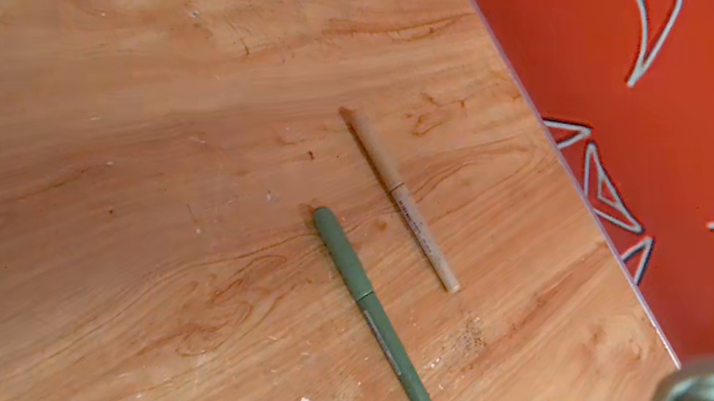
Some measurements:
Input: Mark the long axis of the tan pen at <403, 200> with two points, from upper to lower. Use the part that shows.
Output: <347, 103> and <455, 291>
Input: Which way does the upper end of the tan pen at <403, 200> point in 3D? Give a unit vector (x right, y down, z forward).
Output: [-0.52, -0.84, 0.15]
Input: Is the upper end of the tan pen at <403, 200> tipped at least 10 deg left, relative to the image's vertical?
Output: Yes
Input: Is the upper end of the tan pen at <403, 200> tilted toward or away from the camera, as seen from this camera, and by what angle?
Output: Away by 6 deg
